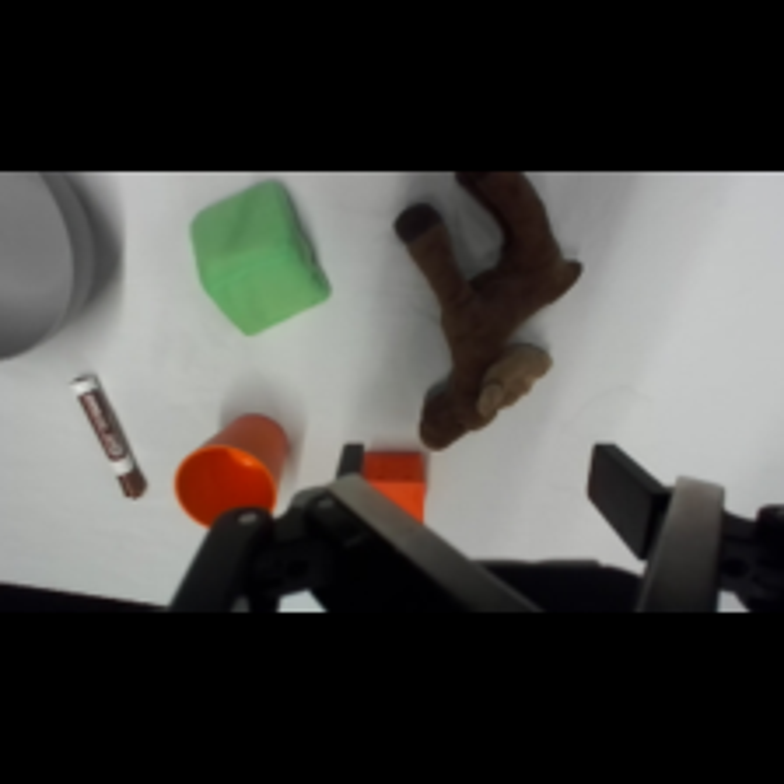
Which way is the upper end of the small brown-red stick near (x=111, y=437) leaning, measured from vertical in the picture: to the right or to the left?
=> left
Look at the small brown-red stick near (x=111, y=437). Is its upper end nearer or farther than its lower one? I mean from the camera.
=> nearer
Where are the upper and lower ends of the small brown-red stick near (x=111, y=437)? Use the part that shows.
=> (x=80, y=375) and (x=140, y=496)
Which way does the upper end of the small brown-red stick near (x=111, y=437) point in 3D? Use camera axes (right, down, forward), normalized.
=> (-0.14, -0.90, -0.41)
